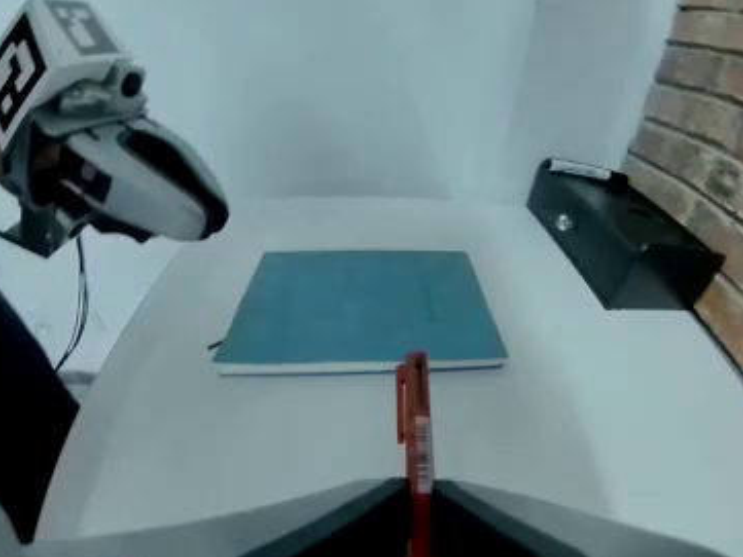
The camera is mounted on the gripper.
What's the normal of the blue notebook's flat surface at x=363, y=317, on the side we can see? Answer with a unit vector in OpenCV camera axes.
[-0.02, -0.81, -0.59]
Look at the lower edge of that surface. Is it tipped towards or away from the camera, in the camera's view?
Towards.
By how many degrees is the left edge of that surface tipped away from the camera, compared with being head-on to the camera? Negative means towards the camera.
4
